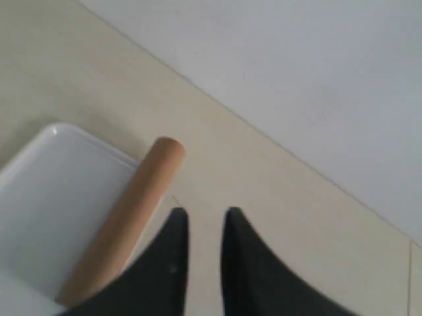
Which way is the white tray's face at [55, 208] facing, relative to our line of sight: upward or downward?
Up

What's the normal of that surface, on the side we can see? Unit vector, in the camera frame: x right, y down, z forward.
(0.42, -0.47, -0.78)

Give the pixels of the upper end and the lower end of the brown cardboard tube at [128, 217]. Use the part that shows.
[173, 139] and [73, 311]

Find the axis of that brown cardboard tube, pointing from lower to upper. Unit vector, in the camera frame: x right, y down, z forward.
(0.35, -0.75, 0.56)

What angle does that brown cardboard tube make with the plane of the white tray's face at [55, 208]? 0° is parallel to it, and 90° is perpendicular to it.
4 deg

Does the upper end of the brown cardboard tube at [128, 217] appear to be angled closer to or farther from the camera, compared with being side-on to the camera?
Farther

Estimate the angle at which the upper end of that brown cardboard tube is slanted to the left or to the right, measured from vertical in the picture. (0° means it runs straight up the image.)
Right by 30 deg

